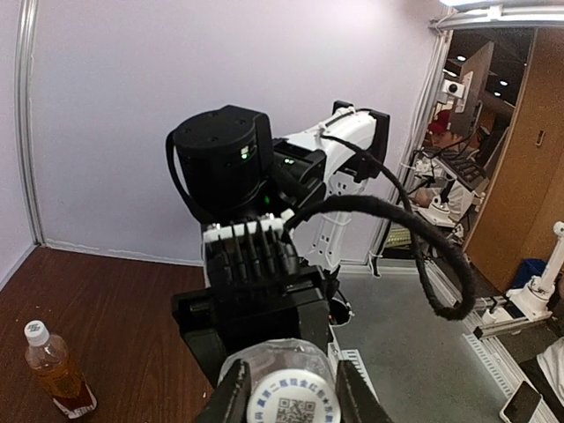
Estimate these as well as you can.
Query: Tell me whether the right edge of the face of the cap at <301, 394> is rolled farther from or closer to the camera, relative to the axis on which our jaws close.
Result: Farther.
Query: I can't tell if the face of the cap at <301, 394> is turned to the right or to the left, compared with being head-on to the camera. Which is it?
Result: Right.
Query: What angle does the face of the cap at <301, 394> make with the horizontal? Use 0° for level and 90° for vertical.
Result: 39°.
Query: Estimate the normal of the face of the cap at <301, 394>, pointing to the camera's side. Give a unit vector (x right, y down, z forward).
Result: [0.17, -0.42, -0.89]
